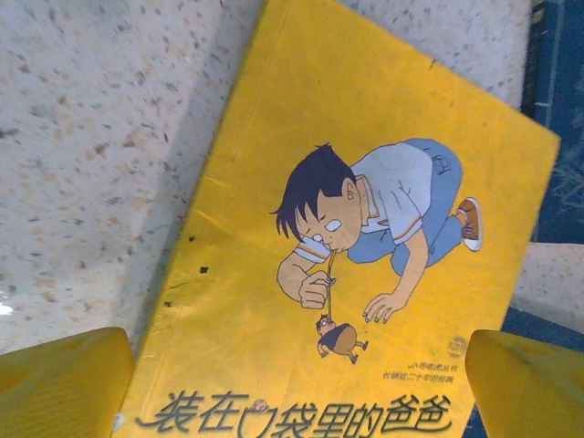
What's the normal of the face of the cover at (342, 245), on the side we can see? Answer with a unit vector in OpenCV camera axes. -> (0.30, 0.08, -0.95)
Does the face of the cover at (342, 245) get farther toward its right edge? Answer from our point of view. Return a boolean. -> True
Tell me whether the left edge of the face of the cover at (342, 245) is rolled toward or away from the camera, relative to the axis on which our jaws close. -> Toward.
